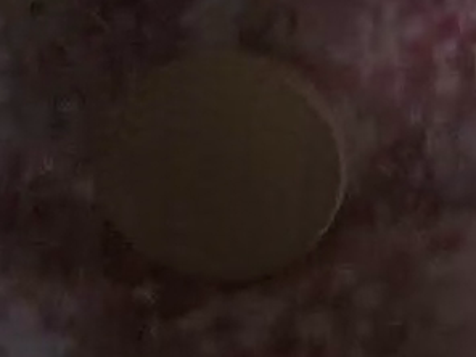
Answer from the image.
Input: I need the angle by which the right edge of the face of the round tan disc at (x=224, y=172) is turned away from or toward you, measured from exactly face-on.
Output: Toward by 2°.
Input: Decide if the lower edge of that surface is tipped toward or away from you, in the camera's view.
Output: Away.
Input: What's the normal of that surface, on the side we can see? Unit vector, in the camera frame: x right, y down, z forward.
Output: (-0.02, 0.20, -0.98)
